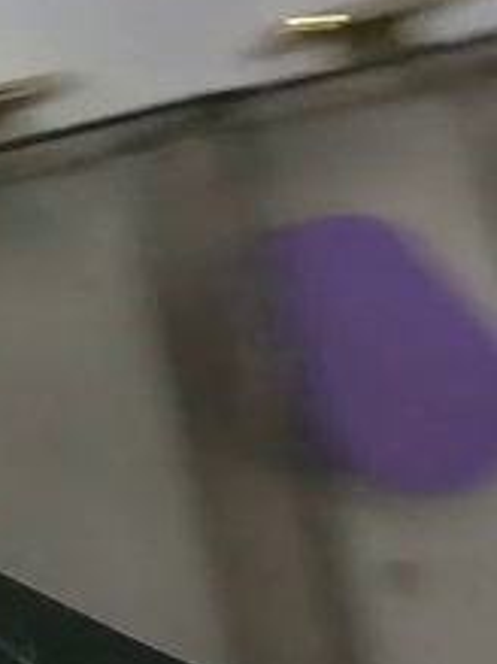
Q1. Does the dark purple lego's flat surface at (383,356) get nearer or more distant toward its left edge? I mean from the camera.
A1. nearer

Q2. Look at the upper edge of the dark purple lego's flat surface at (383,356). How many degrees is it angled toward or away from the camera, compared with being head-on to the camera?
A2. 2 degrees toward

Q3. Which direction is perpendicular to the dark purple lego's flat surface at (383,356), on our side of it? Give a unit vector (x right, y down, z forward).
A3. [0.42, 0.01, -0.91]

